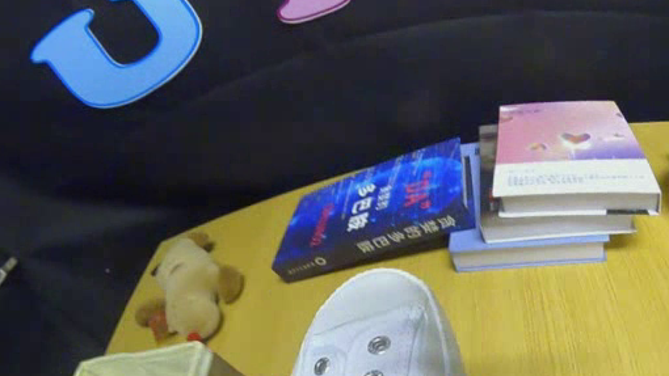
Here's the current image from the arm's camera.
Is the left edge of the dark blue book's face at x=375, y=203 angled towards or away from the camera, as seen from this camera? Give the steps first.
Normal (right, down, forward): (-0.56, -0.74, -0.39)
Result: away from the camera
